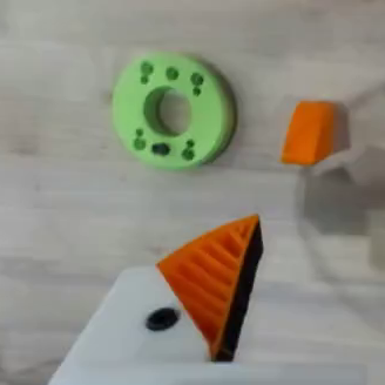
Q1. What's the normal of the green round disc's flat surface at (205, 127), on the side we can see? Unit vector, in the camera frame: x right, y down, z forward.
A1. (-0.41, 0.17, -0.90)

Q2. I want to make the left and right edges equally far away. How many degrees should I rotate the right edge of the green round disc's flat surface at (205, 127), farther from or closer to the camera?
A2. turn it farther from the camera by 23°

